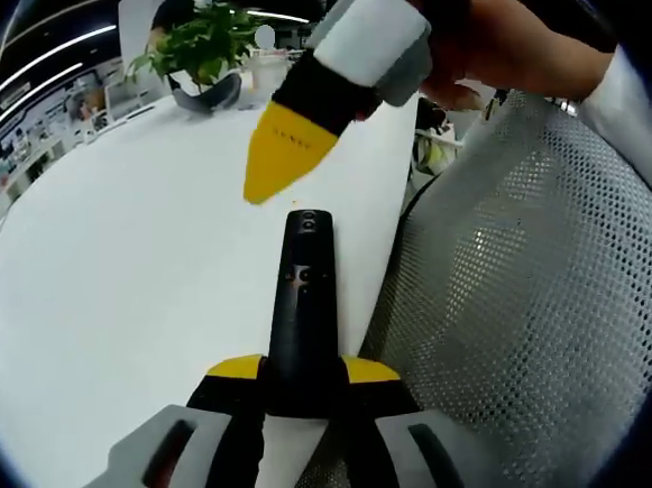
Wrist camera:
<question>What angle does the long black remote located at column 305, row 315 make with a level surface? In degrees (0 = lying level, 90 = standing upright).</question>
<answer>3°</answer>
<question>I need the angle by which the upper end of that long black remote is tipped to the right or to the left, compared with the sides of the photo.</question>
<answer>2° right</answer>
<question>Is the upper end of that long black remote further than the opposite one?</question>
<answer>yes</answer>
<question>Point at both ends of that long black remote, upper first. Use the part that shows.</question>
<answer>column 308, row 210 and column 301, row 418</answer>
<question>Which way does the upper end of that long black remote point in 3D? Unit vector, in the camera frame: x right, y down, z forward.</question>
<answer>[-0.03, -0.78, 0.63]</answer>
